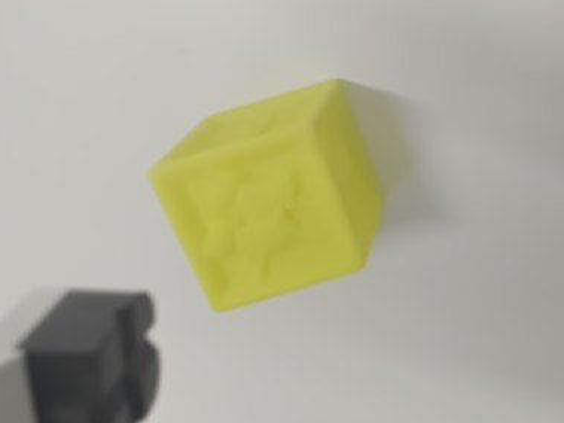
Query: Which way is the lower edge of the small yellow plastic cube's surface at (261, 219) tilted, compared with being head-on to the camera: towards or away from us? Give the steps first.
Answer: Normal (right, down, forward): (-0.25, 0.40, -0.88)
Result: Away
